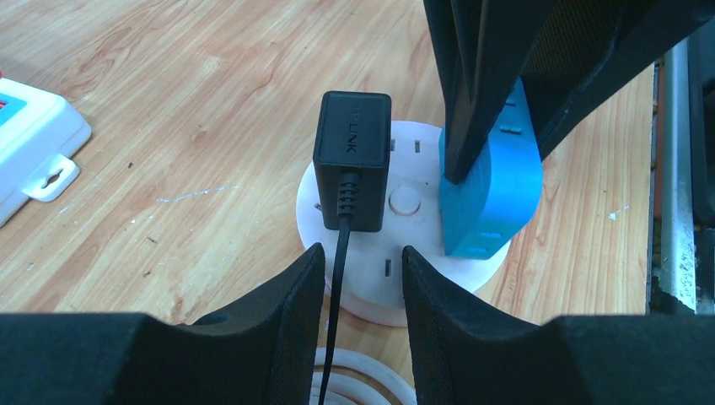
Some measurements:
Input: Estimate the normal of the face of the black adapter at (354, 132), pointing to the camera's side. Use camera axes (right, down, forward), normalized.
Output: x=-0.03, y=-0.45, z=-0.89
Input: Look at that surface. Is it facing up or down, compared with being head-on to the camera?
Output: Up.
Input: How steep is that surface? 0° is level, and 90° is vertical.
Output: 4°.
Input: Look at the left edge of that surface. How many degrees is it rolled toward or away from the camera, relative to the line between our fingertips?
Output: Away from the camera by 1°.
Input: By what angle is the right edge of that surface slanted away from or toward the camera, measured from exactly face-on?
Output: Toward the camera by 3°.
